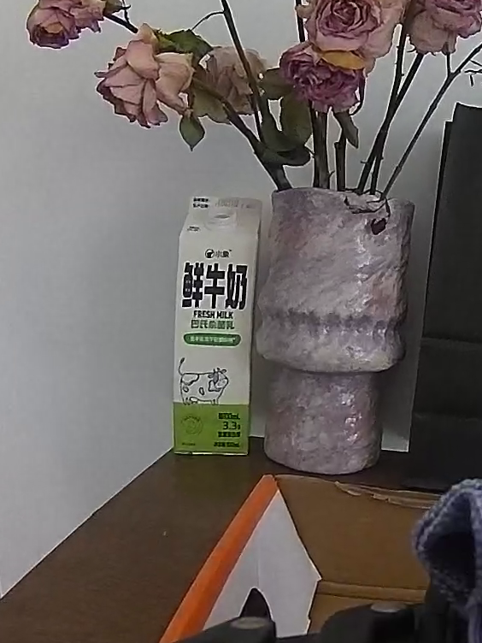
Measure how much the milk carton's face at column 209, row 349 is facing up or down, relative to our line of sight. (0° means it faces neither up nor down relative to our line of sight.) 8 degrees down
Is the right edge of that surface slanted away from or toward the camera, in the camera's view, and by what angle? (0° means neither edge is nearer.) 7 degrees toward the camera
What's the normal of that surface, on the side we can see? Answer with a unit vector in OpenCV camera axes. x=-0.07, y=0.10, z=-0.99
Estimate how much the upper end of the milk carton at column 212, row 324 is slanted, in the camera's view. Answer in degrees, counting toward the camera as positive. 7
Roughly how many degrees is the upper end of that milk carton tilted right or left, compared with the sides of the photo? 3 degrees right
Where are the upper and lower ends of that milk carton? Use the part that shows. column 223, row 197 and column 209, row 453
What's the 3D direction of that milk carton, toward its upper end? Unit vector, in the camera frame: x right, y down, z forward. x=0.05, y=-0.99, z=-0.11
